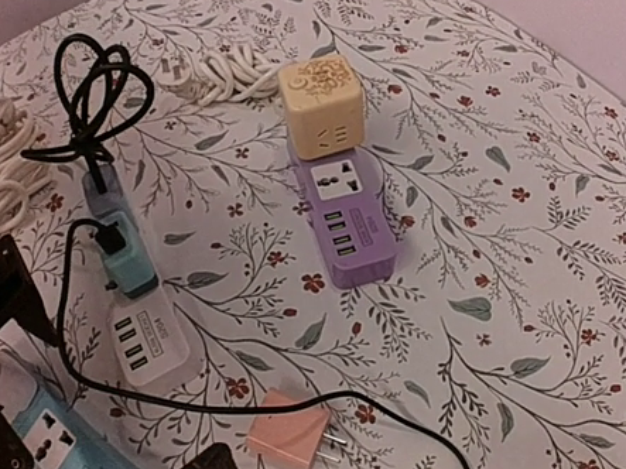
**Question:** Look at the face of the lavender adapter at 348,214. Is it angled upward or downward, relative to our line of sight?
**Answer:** upward

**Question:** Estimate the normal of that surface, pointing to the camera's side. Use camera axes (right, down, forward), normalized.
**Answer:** (-0.04, -0.54, -0.84)

